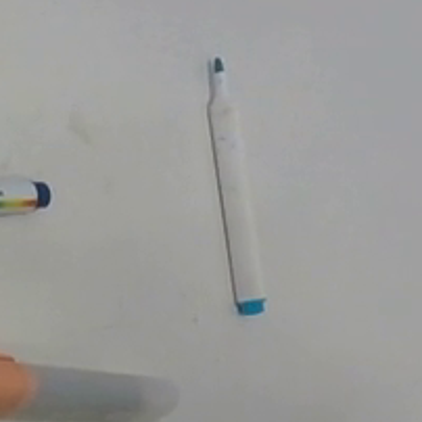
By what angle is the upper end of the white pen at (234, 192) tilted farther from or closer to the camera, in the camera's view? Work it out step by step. Ends: upper (214, 59); lower (252, 314)
Axis, lower to upper (right, down, forward): [-0.16, -0.99, 0.05]
Result: farther by 4°
